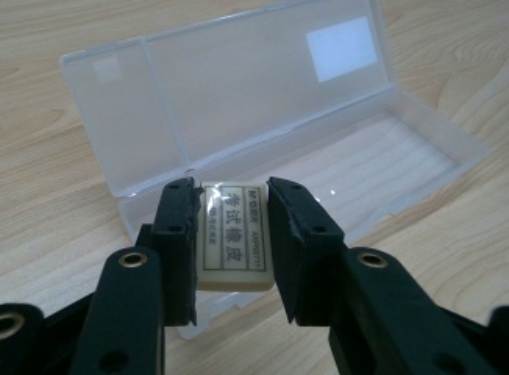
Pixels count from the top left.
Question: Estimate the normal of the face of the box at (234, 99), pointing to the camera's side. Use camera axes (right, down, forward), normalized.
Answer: x=0.56, y=0.09, z=-0.82

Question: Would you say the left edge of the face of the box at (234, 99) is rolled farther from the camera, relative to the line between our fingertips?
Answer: No

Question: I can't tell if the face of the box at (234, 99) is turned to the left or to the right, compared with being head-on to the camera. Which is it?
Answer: Right

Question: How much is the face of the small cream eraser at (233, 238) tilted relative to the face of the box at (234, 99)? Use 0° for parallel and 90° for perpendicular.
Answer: 46°

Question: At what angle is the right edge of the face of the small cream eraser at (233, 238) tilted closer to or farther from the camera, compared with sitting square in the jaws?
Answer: Farther by 3°

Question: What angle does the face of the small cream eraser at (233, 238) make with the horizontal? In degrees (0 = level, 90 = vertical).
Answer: 1°

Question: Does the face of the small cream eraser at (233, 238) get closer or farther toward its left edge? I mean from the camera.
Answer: Closer

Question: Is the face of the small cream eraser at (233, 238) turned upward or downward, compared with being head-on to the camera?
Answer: Up

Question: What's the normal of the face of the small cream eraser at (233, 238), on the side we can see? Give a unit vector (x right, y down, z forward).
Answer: x=0.19, y=-0.59, z=-0.79

